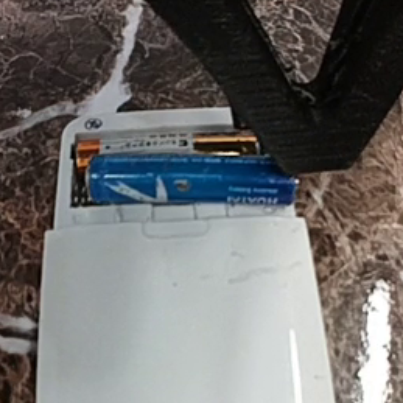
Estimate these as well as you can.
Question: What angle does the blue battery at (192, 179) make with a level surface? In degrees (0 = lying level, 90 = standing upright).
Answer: 0 deg

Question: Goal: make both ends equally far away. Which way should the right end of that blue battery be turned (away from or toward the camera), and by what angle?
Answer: turn it 2 deg away from the camera

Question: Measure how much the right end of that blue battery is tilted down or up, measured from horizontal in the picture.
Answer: 1 deg down

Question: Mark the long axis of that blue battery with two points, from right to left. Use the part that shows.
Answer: (296, 182) and (87, 179)

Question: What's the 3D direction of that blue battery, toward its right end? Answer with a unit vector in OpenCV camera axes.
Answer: x=1.00, y=0.02, z=-0.01

